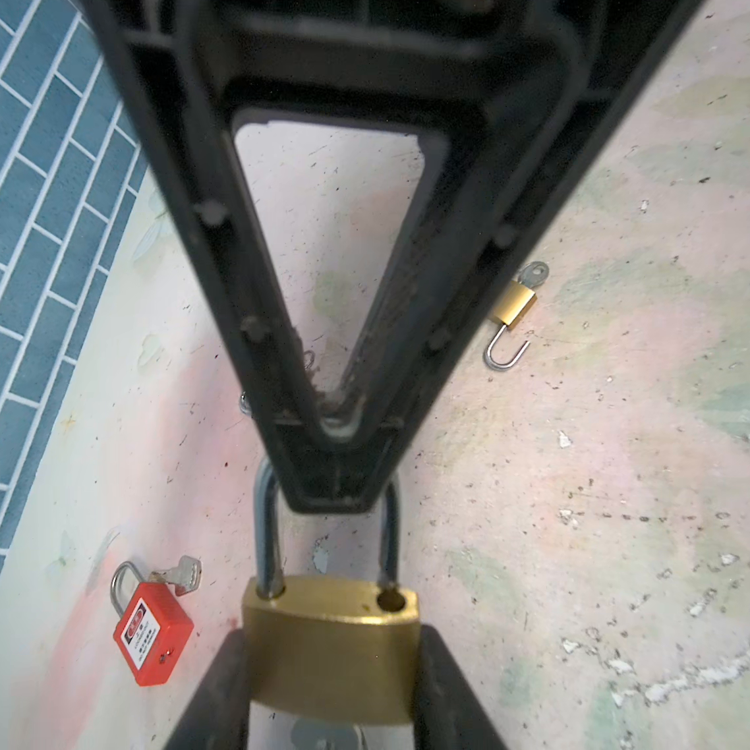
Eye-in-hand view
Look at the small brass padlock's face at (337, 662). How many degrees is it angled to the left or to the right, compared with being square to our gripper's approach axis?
left by 7°

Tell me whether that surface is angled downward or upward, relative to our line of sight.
down

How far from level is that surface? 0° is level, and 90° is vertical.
48°

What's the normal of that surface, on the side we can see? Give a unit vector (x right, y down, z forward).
[-0.01, 0.26, -0.97]

